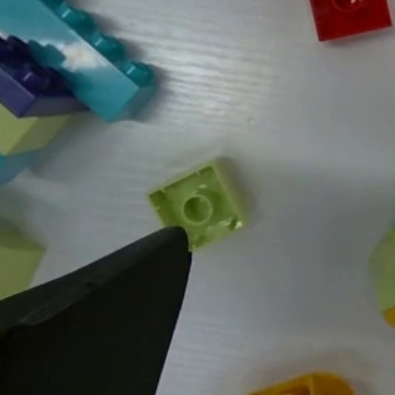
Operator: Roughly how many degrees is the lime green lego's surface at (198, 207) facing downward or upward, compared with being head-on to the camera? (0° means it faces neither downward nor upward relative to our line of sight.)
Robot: 7 deg down.
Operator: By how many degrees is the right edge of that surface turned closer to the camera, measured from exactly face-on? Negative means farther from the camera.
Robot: 7
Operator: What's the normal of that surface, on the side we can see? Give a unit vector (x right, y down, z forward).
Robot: x=-0.12, y=0.11, z=-0.99
